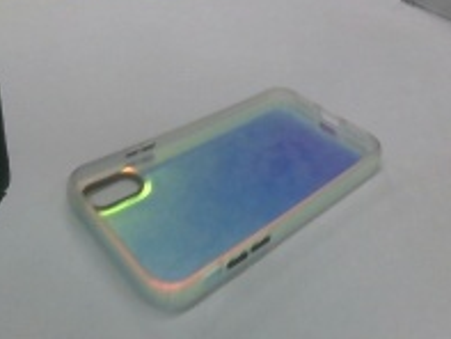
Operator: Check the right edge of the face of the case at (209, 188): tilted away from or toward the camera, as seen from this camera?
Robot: away from the camera
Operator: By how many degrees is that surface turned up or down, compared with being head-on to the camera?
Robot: 45° up
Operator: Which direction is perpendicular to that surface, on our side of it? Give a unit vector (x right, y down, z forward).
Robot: x=0.15, y=-0.72, z=-0.68
